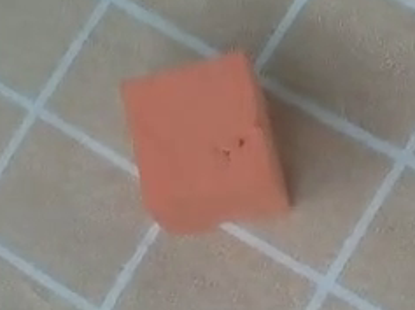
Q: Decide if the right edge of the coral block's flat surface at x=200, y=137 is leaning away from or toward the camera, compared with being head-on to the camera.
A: Toward the camera
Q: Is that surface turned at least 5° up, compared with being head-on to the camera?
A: Yes
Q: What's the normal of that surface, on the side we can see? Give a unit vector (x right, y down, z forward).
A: x=-0.17, y=-0.24, z=-0.96
